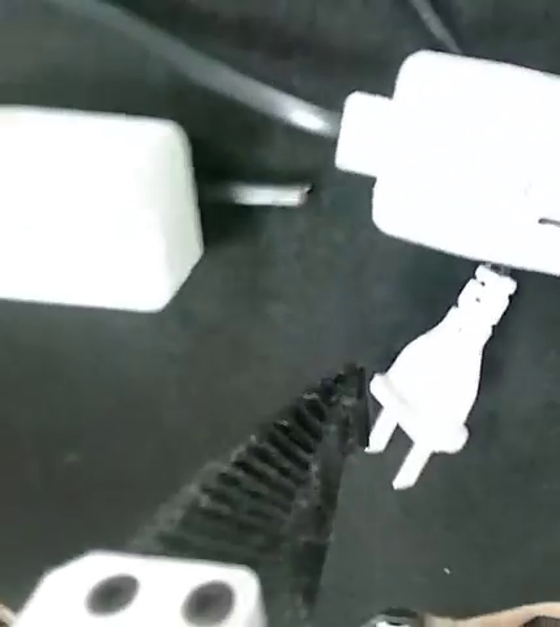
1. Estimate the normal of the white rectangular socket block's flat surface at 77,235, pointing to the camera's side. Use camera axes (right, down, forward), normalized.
(-0.19, 0.43, -0.88)
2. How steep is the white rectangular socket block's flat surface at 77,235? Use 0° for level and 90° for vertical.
6 degrees
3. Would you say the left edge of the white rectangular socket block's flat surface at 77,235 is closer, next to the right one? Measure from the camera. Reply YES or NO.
NO
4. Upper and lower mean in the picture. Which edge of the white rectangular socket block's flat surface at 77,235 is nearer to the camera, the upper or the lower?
the upper edge
